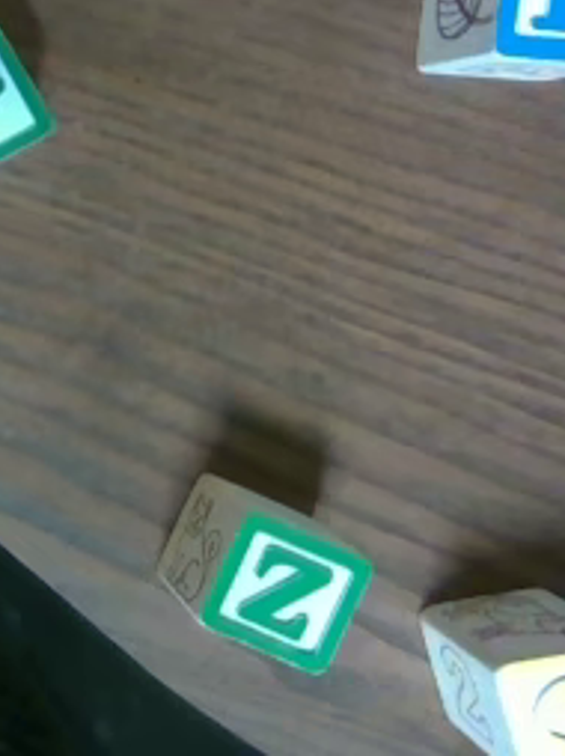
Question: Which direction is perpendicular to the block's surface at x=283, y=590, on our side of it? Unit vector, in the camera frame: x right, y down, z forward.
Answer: (0.36, 0.17, -0.92)

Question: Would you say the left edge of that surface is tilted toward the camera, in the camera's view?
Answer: Yes

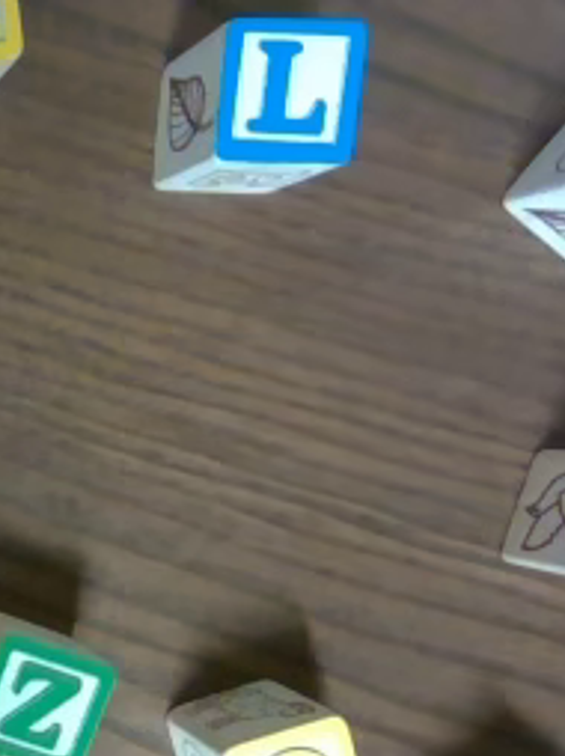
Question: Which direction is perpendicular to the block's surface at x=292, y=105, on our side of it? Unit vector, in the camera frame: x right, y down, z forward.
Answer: (0.50, 0.00, -0.87)

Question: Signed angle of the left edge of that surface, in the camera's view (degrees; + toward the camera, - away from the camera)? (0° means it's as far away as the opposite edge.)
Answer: 30

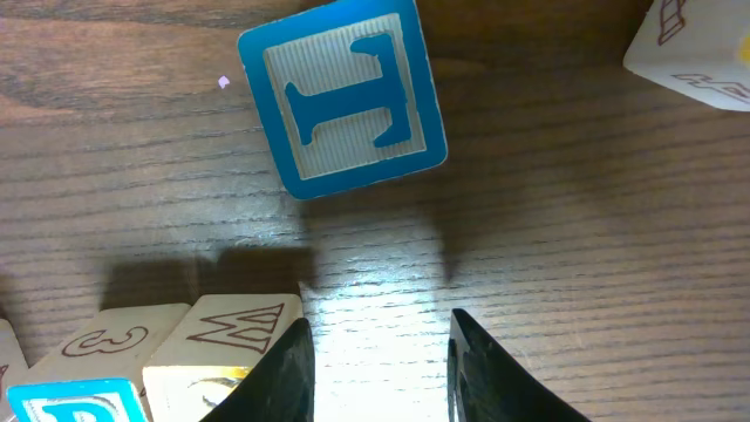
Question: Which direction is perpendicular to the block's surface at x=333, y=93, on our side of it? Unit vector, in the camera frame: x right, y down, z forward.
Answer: (-0.02, 0.31, -0.95)

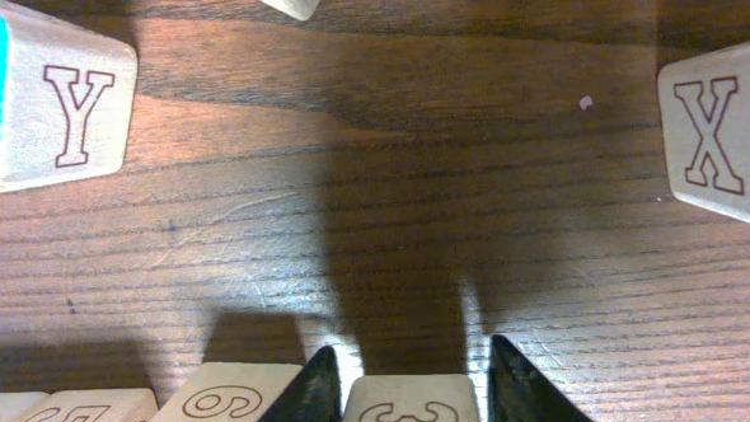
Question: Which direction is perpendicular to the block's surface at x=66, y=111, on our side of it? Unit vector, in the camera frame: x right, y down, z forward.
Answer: (0.95, 0.30, -0.04)

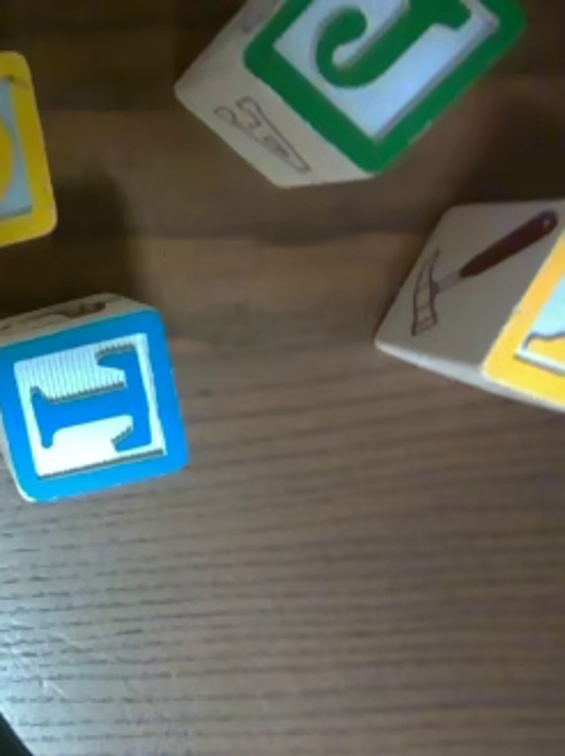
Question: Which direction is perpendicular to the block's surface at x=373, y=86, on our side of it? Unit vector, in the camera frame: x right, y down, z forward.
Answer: (0.40, 0.19, -0.90)

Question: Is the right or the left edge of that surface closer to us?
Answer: Left

